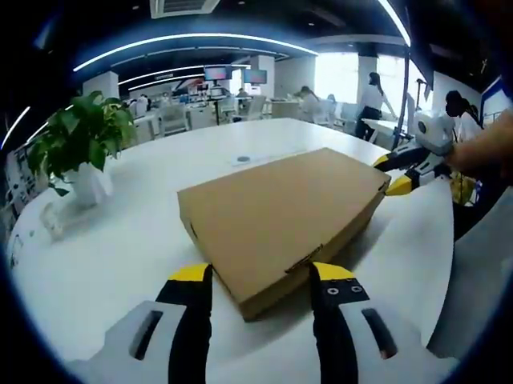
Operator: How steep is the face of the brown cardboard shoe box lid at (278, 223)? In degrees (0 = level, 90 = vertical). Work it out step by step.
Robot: Normal (right, down, forward): x=-0.01, y=-0.82, z=-0.57
Up: x=-0.02, y=-0.83, z=-0.55
Result: 2°.
